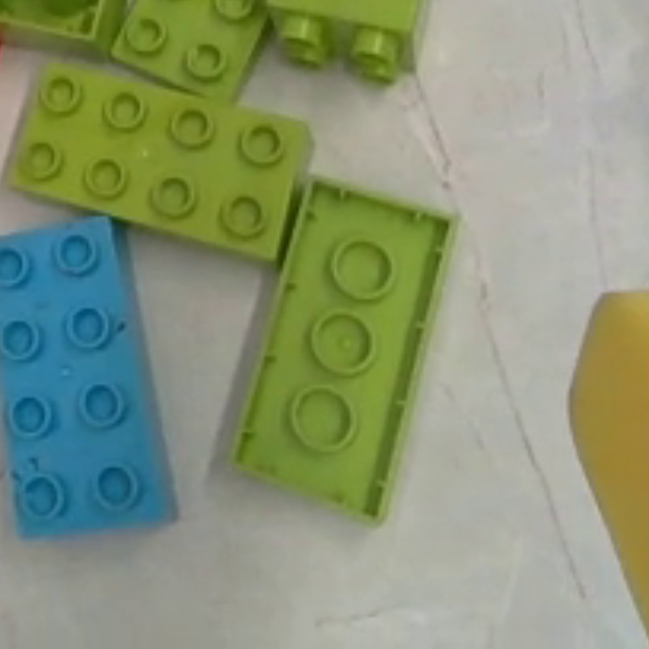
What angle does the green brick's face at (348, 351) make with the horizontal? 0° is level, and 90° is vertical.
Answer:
0°
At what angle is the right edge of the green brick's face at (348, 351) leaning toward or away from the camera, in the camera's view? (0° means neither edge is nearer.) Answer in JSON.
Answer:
{"direction": "toward", "degrees": 3}
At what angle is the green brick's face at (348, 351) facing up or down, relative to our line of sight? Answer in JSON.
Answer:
{"direction": "up", "degrees": 4}
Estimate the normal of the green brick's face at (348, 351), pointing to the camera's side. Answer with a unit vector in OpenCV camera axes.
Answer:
(-0.07, -0.09, -0.99)
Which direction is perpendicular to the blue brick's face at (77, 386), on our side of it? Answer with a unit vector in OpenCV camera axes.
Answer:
(-0.05, -0.08, -1.00)
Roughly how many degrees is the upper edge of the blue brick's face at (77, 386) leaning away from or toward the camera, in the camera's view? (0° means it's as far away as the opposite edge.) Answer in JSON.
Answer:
{"direction": "away", "degrees": 2}
